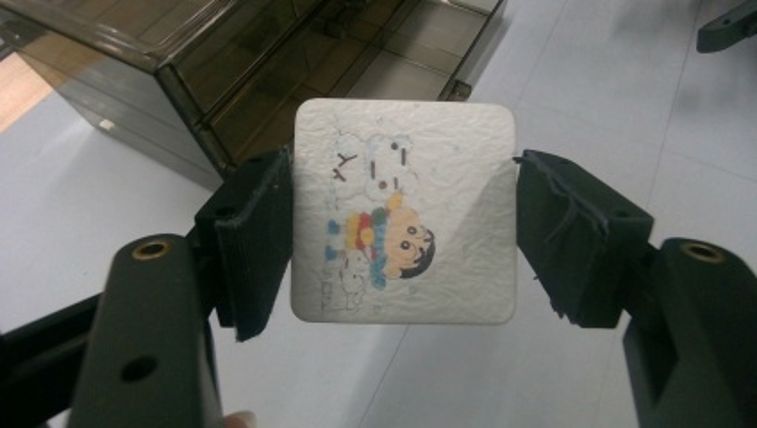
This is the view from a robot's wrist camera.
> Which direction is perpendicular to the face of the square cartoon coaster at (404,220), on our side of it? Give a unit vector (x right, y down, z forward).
x=0.00, y=-0.13, z=-0.99
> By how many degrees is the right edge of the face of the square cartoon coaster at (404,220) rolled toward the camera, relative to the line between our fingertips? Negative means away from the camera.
0
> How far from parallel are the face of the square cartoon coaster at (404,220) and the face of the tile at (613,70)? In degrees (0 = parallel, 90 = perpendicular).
21 deg.
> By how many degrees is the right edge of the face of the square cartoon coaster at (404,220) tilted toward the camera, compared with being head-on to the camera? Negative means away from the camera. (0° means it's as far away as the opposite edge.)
-4
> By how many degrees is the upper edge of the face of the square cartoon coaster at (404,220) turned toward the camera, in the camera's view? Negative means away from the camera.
-7
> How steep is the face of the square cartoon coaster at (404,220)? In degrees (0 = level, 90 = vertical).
21 deg.
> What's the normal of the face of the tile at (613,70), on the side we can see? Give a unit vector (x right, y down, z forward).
x=-0.02, y=-0.47, z=-0.88
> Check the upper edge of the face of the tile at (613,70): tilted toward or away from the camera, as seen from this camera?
Away.
